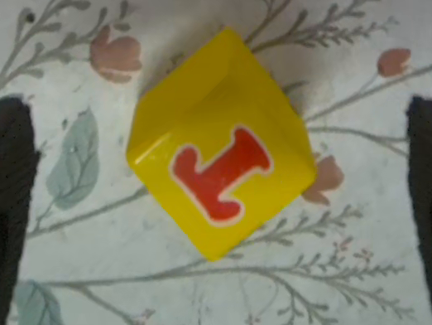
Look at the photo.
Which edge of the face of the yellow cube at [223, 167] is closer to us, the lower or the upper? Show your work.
Normal (right, down, forward): (0.04, 0.57, -0.82)
Result: Upper
